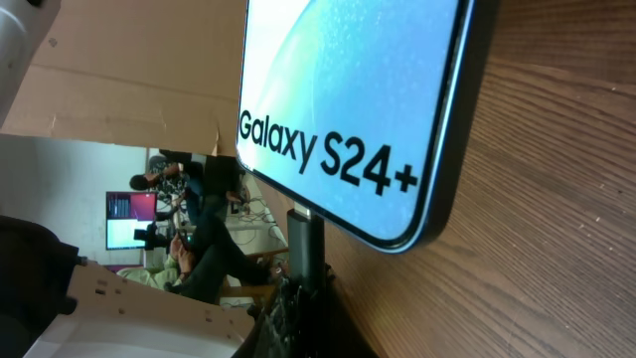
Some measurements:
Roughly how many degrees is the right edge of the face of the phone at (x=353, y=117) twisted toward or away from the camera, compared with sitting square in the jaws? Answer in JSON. {"direction": "toward", "degrees": 52}
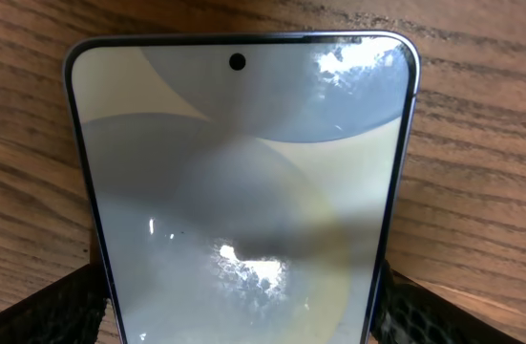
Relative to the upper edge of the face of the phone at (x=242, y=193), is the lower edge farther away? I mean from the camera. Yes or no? Yes.
